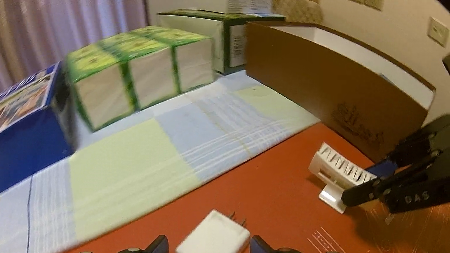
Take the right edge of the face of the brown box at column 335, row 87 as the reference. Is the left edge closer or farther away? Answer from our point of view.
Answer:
Farther away.
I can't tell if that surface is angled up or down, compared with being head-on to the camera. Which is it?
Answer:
Down.
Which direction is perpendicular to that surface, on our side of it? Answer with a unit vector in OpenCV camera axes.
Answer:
[-0.82, 0.35, -0.46]
